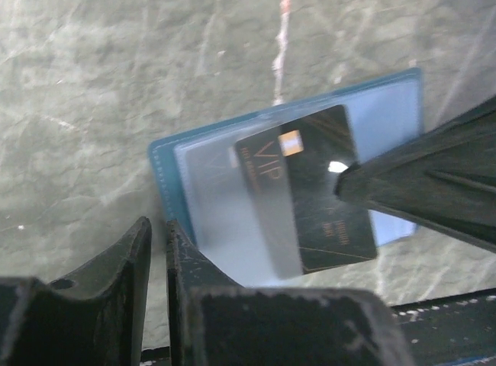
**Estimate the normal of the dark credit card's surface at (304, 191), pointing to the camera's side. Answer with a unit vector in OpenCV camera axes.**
(0.14, 0.29, -0.95)

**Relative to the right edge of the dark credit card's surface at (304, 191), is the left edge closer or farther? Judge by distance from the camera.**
closer

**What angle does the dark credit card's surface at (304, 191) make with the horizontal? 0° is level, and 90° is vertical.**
20°

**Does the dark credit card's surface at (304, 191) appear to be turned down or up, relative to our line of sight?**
down

